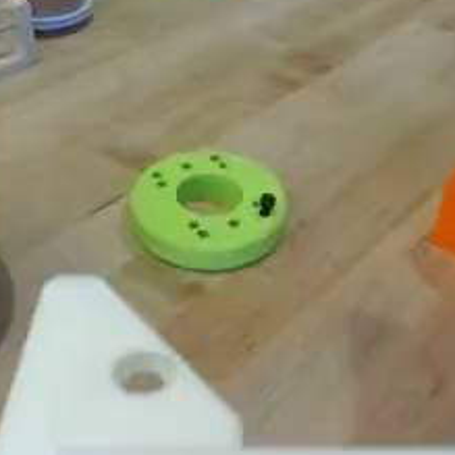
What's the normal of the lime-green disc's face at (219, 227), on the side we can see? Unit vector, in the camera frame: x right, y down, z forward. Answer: (0.03, -0.74, -0.67)
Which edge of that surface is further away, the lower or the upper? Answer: Upper.
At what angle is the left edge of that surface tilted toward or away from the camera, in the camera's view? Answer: Toward by 2°.
